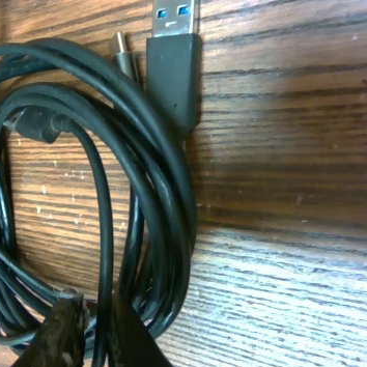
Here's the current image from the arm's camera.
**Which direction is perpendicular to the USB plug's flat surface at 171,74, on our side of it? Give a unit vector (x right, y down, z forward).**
(-0.29, 0.13, -0.95)

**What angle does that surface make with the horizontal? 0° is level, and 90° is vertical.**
9°

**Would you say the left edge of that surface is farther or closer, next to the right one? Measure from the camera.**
farther

